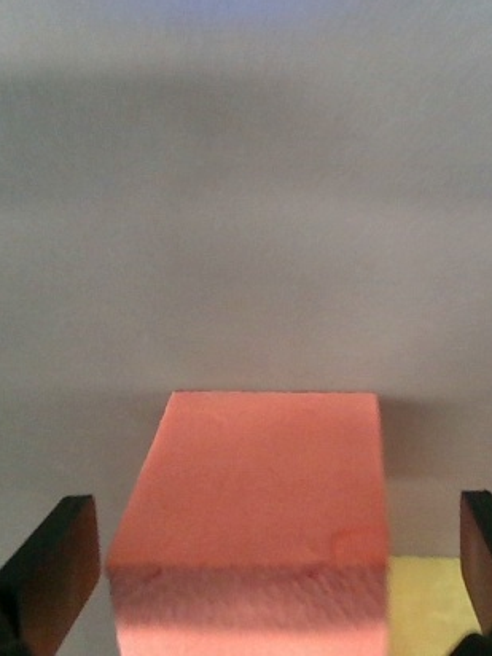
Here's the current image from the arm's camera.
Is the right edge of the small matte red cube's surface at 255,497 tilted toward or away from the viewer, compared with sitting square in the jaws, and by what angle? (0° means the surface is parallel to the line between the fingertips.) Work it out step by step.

Normal (right, down, forward): (-0.05, -0.90, -0.43)
Line between the fingertips: (0.99, -0.01, -0.11)
Result: 0°

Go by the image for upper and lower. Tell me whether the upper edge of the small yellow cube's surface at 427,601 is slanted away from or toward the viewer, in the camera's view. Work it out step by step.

Normal (right, down, forward): (-0.04, -0.91, -0.40)
Result: Away

